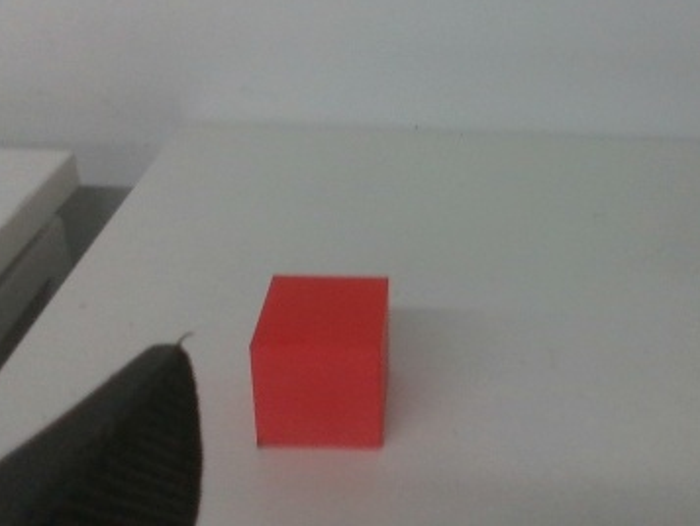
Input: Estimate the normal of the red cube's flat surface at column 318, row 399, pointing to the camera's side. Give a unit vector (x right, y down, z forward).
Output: [-0.10, 0.59, -0.80]
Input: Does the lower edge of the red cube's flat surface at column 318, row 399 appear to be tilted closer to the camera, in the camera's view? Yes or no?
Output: no
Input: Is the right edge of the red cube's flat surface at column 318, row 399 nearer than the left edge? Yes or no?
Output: yes
